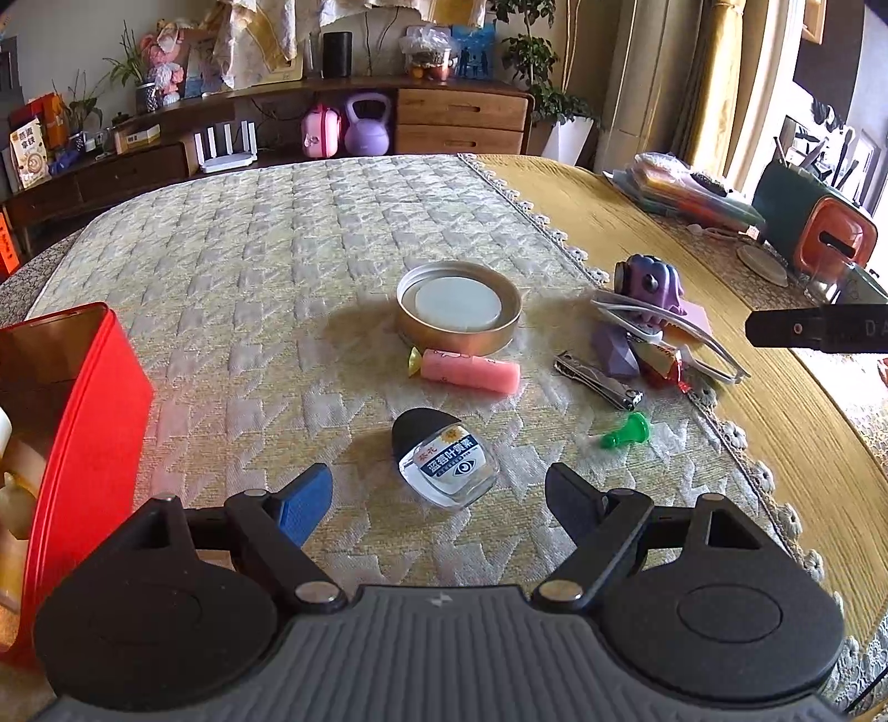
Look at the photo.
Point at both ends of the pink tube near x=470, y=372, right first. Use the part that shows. x=520, y=381 and x=421, y=362
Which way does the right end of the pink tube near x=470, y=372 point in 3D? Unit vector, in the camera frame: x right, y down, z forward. [0.98, 0.19, -0.06]
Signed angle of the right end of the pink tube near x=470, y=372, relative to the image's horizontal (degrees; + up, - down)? -11
